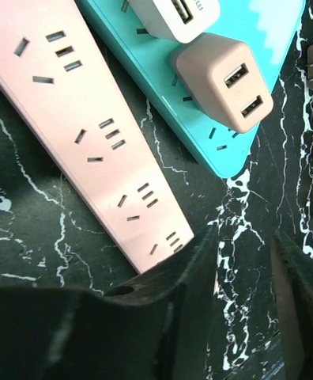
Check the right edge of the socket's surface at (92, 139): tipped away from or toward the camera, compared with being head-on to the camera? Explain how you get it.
Normal (right, down, forward): x=0.49, y=0.28, z=-0.83
Result: away
